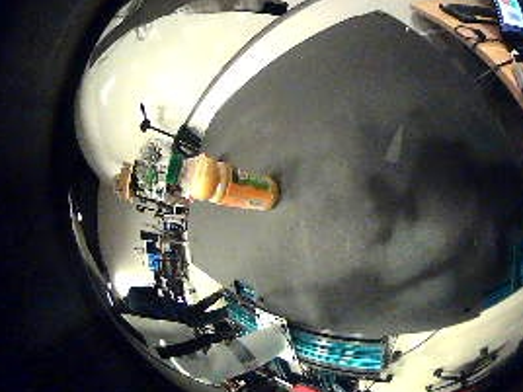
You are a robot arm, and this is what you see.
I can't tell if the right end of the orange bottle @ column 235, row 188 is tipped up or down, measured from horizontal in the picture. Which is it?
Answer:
down
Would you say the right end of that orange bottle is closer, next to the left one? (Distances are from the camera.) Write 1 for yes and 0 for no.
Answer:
0
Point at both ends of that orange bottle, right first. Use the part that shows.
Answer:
column 278, row 197 and column 190, row 176
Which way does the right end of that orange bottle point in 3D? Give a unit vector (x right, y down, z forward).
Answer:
x=0.79, y=0.16, z=0.58
